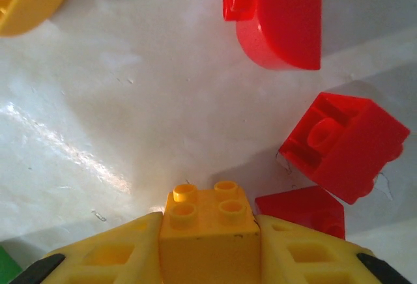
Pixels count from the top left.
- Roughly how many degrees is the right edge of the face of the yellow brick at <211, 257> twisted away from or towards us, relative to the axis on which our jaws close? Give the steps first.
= Normal (right, down, forward): x=0.06, y=0.25, z=-0.97
Line between the fingertips: x=1.00, y=0.00, z=0.00
Result: 3 degrees away from us
